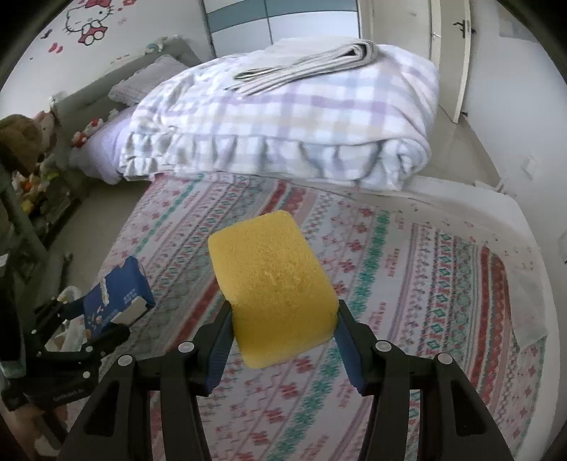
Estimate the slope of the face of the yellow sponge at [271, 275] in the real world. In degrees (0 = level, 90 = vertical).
4°
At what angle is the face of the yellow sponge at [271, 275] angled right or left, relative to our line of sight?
left by 7°
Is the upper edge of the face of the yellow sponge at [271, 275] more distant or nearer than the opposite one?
more distant
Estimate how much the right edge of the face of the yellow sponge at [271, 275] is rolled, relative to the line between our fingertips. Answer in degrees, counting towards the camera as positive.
4
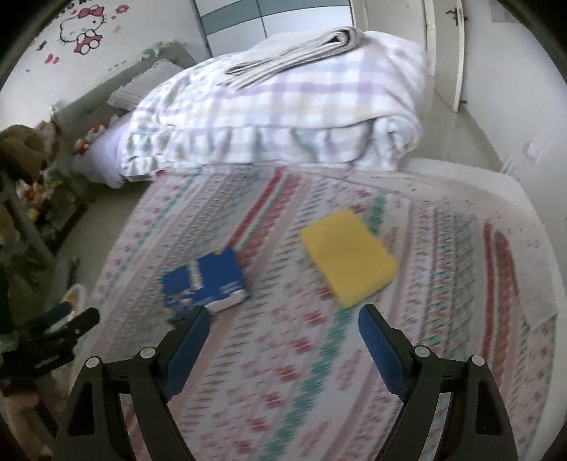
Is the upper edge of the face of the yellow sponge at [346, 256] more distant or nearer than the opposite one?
more distant
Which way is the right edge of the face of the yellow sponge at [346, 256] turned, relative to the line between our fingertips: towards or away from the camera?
towards
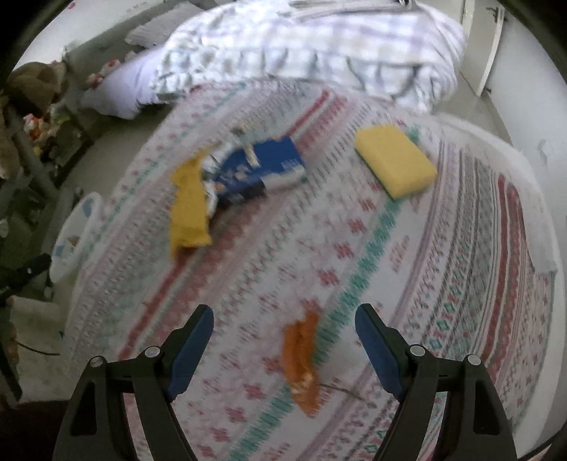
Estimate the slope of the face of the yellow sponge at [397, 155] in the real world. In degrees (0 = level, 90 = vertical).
5°
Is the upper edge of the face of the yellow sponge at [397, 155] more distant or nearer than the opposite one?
more distant
